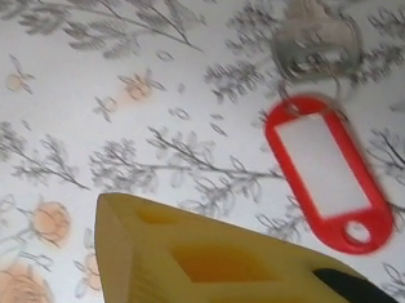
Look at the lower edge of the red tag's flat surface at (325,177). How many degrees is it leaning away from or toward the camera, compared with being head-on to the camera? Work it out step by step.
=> Normal (right, down, forward): x=-0.29, y=0.02, z=-0.96
Result: 3 degrees away
